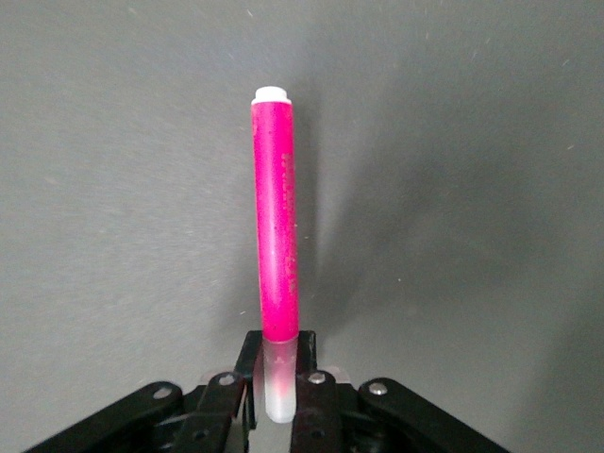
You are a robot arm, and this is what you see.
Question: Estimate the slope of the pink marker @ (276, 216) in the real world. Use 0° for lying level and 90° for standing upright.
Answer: 3°

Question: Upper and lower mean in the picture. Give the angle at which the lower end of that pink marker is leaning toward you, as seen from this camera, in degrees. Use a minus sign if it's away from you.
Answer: -9

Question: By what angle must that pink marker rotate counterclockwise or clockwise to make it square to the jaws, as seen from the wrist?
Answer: 0°

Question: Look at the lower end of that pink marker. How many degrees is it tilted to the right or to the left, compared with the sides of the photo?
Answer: Right by 2°

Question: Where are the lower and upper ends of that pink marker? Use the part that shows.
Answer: (279, 342) and (272, 87)

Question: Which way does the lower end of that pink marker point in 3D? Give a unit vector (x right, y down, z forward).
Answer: (0.01, 0.98, 0.17)

